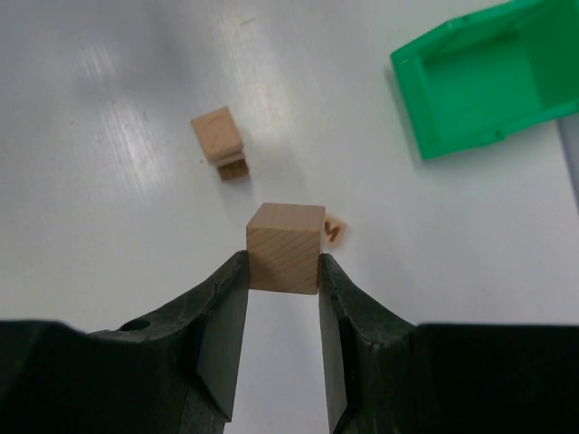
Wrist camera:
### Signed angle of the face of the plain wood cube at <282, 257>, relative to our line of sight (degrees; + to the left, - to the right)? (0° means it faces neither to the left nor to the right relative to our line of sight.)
9

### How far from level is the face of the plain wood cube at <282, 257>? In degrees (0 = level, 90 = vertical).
19 deg

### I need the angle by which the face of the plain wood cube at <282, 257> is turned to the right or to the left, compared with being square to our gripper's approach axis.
Left by 6 deg

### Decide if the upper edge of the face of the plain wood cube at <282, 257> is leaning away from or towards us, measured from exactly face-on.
Towards

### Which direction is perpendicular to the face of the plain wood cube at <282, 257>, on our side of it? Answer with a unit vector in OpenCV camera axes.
x=-0.12, y=0.36, z=-0.93

